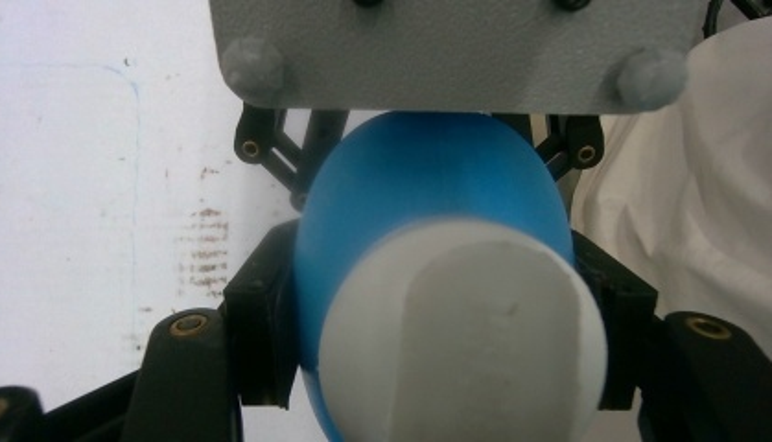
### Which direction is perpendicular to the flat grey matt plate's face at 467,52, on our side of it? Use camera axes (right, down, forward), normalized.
[0.03, 0.44, -0.90]

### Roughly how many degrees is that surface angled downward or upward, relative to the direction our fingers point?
8 deg down.

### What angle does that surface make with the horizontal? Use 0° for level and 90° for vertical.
26 deg.

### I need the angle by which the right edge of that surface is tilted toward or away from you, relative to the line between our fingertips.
1 deg away.

